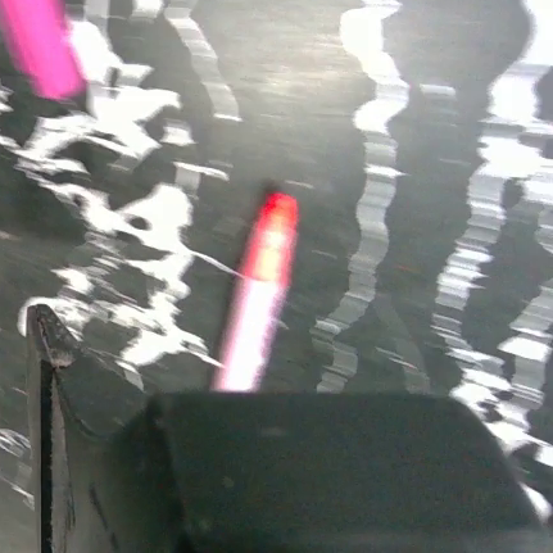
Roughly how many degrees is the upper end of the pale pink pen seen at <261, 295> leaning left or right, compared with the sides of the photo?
Right by 14°
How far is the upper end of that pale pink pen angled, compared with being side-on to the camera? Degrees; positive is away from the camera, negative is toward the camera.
-37
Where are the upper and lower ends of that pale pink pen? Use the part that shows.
<285, 194> and <236, 396>
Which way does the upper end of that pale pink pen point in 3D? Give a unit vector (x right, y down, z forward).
x=0.20, y=-0.81, z=-0.55
